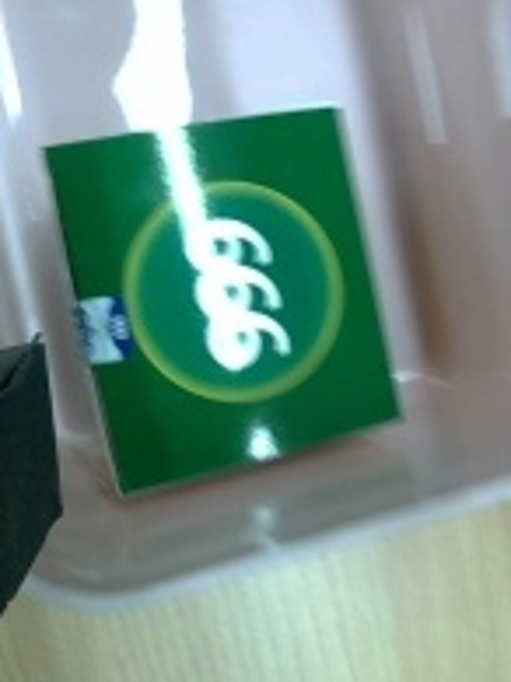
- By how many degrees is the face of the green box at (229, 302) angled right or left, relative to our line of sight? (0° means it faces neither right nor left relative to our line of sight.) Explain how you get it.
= Normal (right, down, forward): (0.21, 0.01, -0.98)
Result: 10° right
